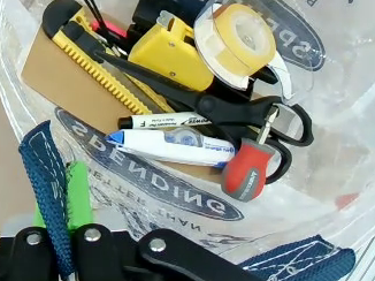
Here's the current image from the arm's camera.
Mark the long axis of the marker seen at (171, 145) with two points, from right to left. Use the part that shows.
(235, 152) and (107, 138)

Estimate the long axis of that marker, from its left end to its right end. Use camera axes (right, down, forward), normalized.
(0.86, 0.10, 0.49)

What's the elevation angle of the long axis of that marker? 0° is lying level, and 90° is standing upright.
8°

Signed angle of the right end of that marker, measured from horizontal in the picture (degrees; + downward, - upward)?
6

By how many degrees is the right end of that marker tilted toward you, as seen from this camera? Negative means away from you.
-28

